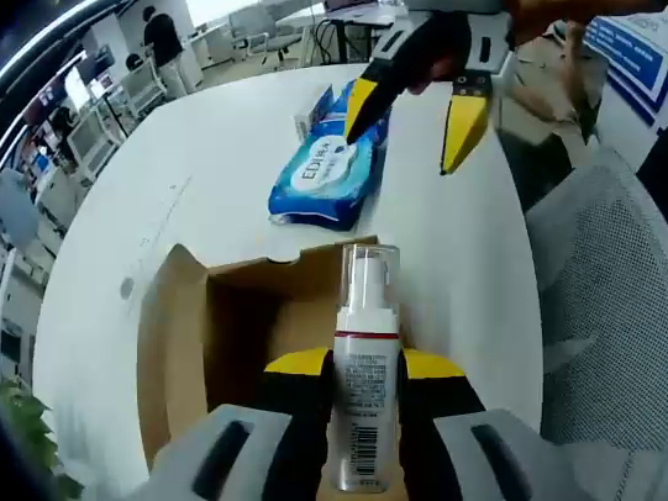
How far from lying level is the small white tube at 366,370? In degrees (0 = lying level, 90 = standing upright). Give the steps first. Ends: upper 366,245; lower 365,491
Axis, lower to upper (right, down, forward): [0.06, -0.90, 0.42]
Up: [-0.18, -0.49, -0.86]
Result: 4°
